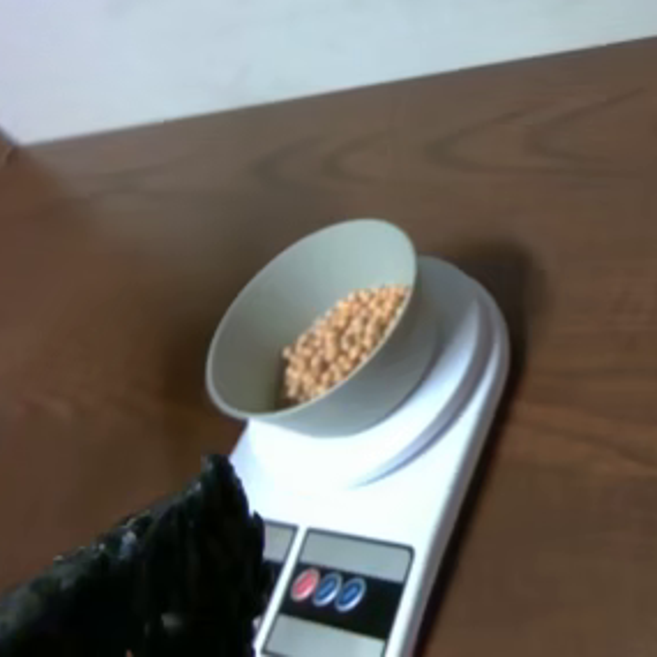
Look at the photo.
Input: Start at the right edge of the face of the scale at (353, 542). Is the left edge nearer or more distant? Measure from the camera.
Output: more distant
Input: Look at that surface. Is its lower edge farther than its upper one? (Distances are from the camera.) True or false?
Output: false
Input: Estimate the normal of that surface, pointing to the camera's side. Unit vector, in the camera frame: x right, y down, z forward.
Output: [-0.61, -0.49, -0.62]
